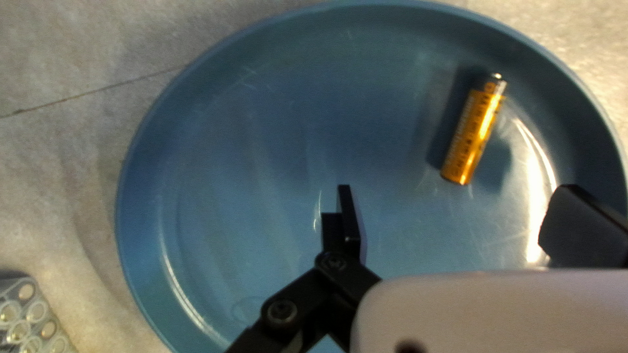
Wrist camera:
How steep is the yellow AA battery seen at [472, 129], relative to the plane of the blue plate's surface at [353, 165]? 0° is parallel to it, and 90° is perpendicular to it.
1°
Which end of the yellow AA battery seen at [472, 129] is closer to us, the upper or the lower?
upper
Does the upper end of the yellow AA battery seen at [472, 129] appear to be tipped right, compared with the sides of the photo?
yes
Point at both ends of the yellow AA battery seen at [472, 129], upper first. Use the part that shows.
[492, 72] and [454, 182]
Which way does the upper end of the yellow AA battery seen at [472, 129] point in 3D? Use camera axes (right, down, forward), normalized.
(0.15, -0.91, -0.40)
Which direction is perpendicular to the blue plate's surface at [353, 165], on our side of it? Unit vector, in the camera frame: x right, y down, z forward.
(-0.08, 0.37, -0.93)
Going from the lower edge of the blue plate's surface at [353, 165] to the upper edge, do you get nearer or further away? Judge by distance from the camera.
nearer
